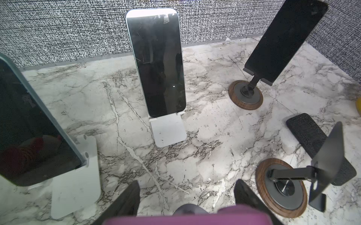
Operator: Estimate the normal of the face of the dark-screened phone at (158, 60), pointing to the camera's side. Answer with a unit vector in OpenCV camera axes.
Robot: [0.32, 0.41, -0.85]
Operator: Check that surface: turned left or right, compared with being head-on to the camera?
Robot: Right.
